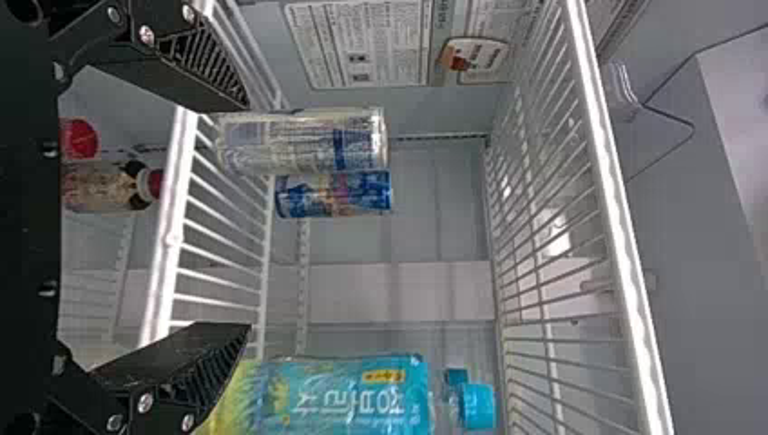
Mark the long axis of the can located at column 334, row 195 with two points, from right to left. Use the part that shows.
column 392, row 192 and column 275, row 198
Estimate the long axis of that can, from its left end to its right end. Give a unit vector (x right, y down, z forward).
[1.00, -0.05, -0.05]
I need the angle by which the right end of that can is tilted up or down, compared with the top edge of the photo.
3° up
